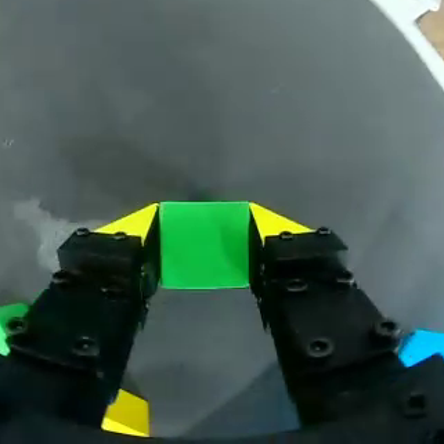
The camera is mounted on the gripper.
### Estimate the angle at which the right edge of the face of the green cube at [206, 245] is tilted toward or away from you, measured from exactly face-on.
8 degrees away

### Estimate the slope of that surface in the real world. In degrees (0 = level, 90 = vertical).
2 degrees

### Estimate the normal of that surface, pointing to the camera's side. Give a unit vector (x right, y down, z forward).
x=0.18, y=0.06, z=-0.98

